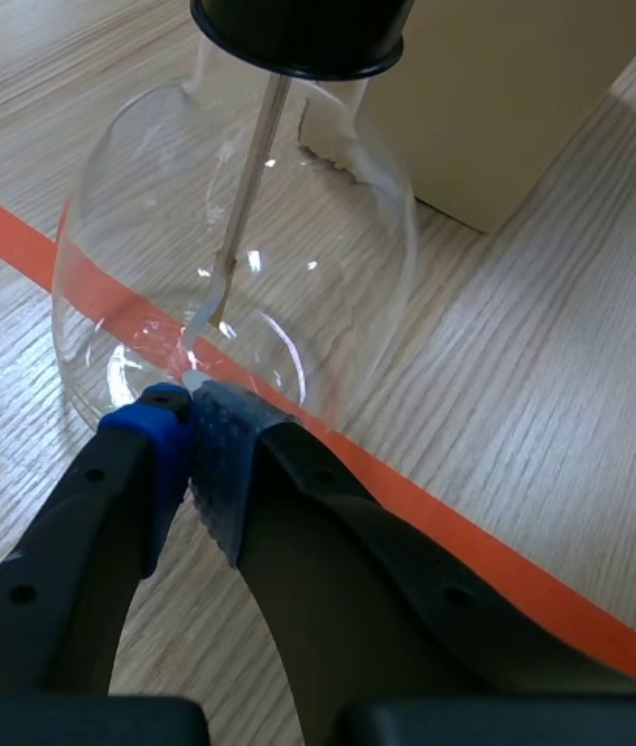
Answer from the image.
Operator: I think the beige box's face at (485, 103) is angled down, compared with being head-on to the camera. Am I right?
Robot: Yes.
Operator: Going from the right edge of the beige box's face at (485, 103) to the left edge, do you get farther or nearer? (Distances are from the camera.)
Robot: Farther.
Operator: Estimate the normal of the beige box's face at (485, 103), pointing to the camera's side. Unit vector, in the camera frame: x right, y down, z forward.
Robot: [-0.43, 0.62, -0.65]
